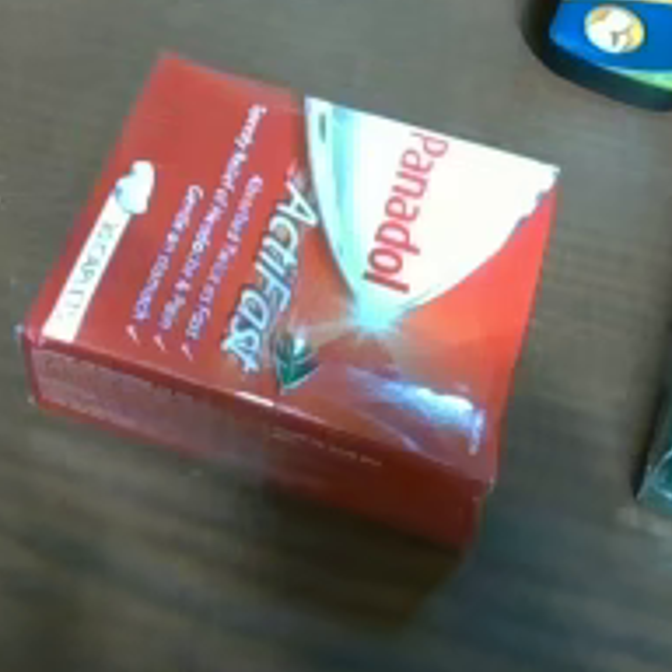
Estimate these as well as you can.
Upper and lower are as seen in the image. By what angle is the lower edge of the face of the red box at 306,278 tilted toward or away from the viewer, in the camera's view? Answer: 29 degrees toward the viewer
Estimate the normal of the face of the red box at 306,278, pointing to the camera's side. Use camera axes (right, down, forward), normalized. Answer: (0.11, -0.45, -0.89)
